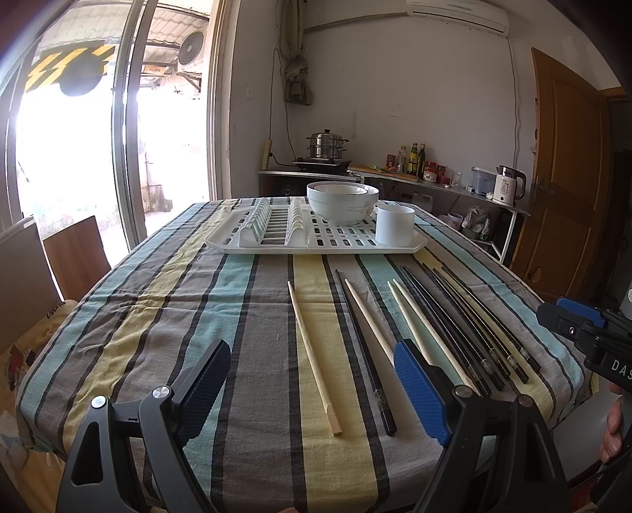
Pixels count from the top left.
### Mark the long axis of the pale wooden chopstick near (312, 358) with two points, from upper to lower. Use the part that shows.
(288, 281) and (338, 434)

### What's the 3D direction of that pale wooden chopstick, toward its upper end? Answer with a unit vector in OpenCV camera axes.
(-0.25, -0.43, 0.86)

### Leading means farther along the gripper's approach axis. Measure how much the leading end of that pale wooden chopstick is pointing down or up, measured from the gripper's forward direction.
up by 16 deg

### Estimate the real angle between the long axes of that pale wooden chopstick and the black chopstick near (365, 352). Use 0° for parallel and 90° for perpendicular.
8 deg

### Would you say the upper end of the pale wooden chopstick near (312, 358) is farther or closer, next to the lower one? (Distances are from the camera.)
farther

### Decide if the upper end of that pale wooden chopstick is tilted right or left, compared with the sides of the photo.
left

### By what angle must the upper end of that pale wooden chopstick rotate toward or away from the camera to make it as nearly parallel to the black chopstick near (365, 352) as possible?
turn it away from the camera by 2 deg

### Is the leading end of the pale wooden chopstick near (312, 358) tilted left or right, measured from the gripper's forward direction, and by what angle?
left by 14 deg

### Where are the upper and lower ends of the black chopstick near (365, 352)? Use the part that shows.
(335, 269) and (393, 435)

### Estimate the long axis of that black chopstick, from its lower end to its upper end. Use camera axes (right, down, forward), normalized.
(-0.11, -0.43, 0.90)

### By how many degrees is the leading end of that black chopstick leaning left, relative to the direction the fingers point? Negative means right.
5

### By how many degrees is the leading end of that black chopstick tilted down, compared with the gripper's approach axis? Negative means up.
-15

